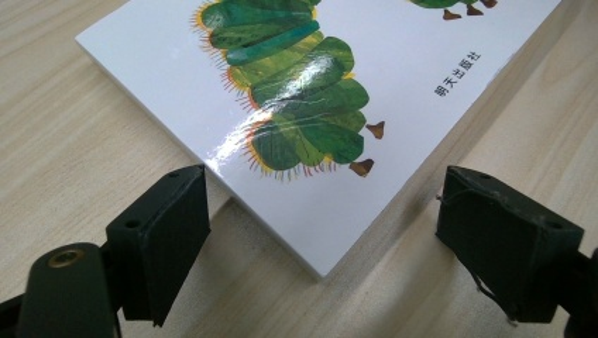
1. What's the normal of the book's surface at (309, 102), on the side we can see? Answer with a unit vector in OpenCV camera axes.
x=0.02, y=-0.37, z=-0.93
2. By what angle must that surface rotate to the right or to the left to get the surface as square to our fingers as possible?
Turn it 1° left.
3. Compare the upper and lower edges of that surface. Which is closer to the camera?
Lower.
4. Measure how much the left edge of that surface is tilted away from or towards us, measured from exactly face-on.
3° towards.
